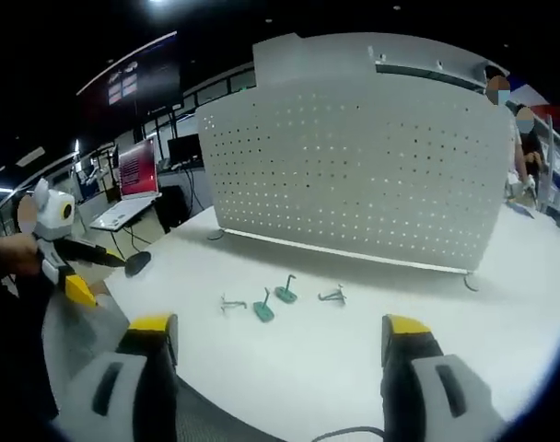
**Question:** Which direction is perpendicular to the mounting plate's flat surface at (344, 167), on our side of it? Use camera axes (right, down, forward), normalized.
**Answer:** x=-0.46, y=0.44, z=-0.77

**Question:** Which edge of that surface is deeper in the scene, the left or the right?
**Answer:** left

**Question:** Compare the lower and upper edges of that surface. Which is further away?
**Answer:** lower

